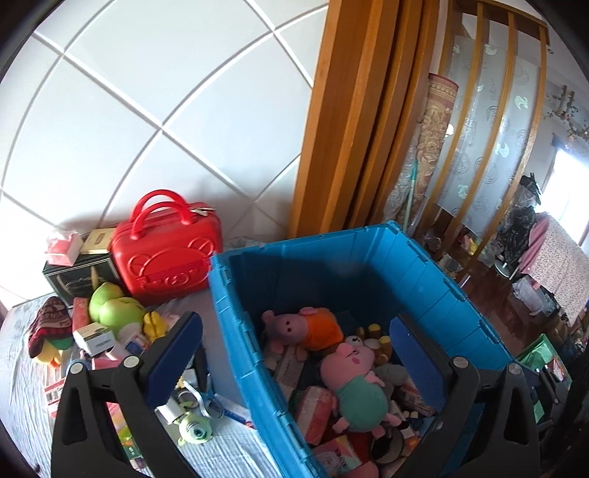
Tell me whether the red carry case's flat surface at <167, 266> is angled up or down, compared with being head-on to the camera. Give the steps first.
Normal (right, down, forward): x=0.54, y=0.53, z=-0.65
Result: down
